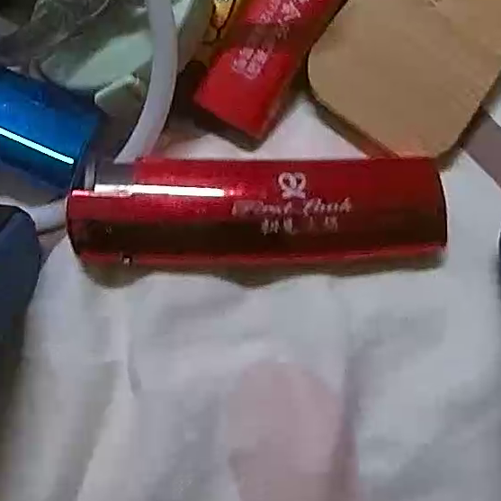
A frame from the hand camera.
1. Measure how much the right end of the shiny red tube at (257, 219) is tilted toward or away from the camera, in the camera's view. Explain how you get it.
Ends: right (447, 210); left (66, 216)
Axis, left to right (right, down, forward): [1.00, -0.02, 0.07]
Result: Away from the camera by 5 degrees.
